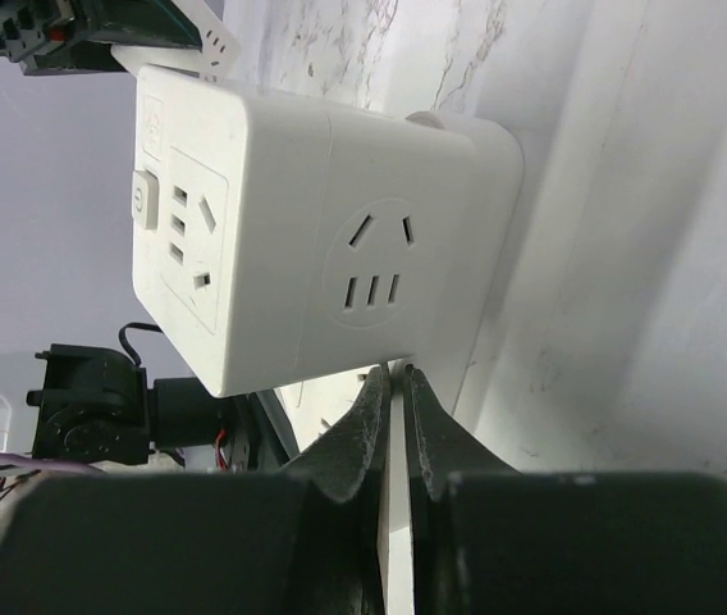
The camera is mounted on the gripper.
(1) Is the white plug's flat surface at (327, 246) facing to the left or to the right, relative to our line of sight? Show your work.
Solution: Normal (right, down, forward): (0.60, 0.44, -0.67)
Result: To the right.
